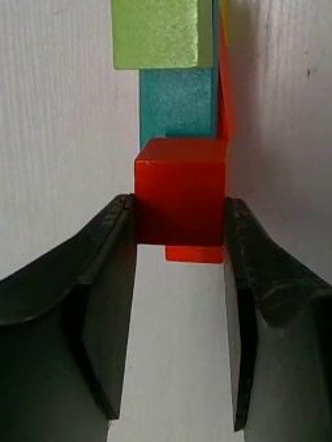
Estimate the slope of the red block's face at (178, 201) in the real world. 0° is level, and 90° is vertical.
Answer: 8°
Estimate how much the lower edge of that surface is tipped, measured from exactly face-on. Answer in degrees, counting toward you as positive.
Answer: -20
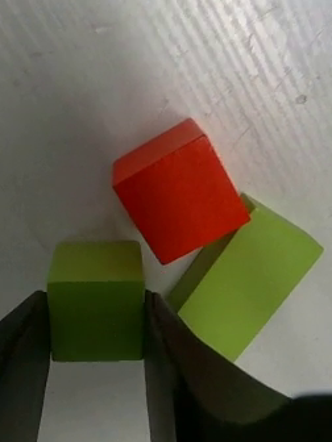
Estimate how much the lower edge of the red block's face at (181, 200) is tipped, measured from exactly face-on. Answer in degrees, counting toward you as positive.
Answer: -16
